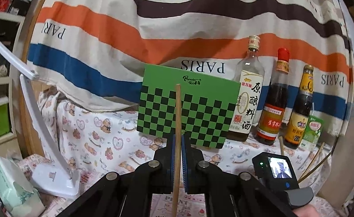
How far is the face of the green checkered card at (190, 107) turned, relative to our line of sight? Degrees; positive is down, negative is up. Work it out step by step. Normal (right, down, forward): x=-0.11, y=0.24, z=-0.97
Result: 13
